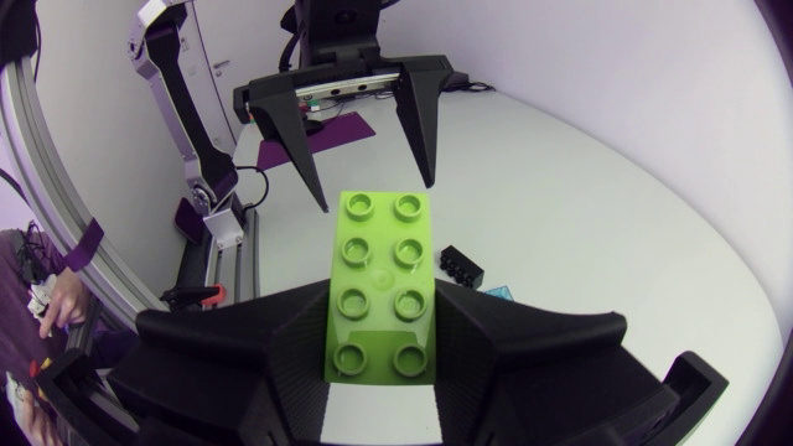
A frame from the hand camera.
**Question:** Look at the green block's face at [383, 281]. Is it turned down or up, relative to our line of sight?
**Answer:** up

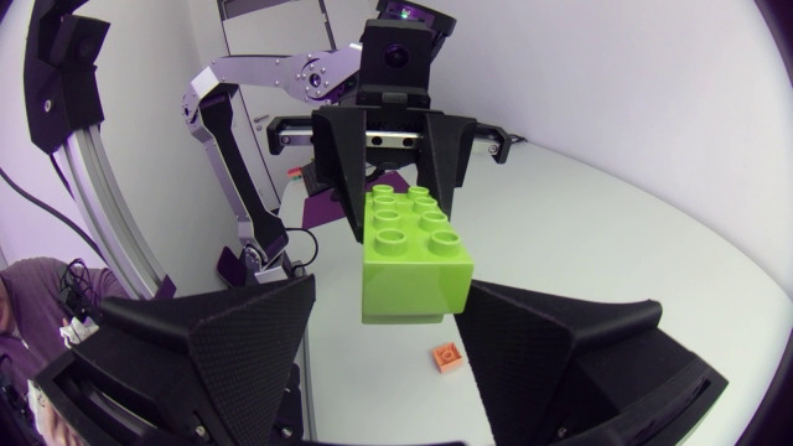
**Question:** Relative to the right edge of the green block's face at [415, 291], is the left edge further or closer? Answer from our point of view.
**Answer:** closer

